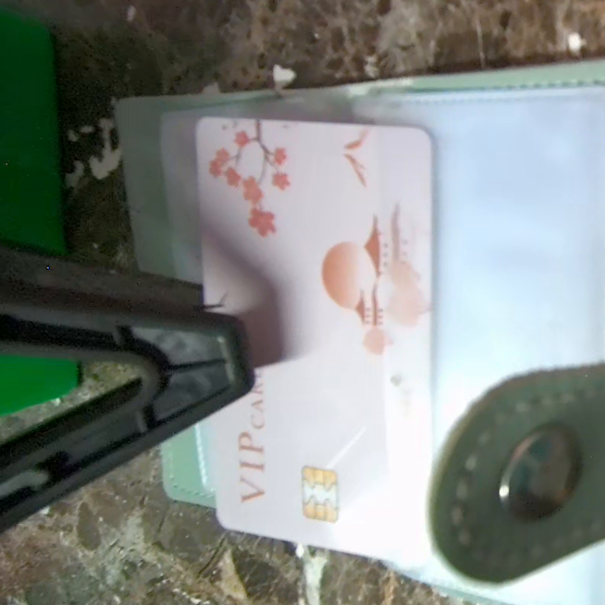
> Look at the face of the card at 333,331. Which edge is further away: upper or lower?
lower
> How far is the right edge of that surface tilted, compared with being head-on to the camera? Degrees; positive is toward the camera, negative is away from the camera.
53
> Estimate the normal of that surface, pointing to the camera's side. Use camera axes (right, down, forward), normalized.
(-0.81, 0.15, -0.56)
